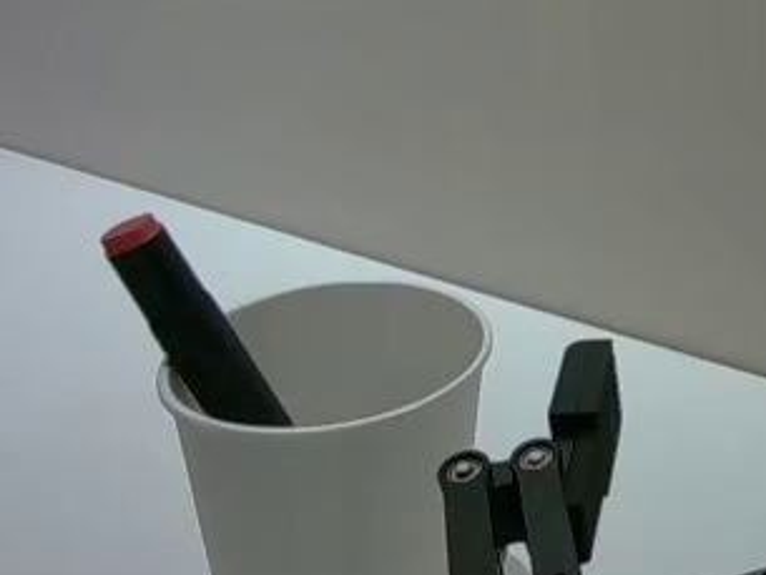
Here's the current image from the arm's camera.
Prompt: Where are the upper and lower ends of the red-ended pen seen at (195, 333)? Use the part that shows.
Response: (123, 223) and (265, 440)

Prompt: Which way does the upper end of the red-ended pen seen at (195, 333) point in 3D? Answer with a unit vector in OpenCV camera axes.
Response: [-0.47, -0.83, -0.30]

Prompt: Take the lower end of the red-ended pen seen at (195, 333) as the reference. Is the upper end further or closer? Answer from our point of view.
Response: Closer

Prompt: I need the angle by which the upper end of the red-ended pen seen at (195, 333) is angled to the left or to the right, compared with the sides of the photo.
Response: Left by 33 degrees

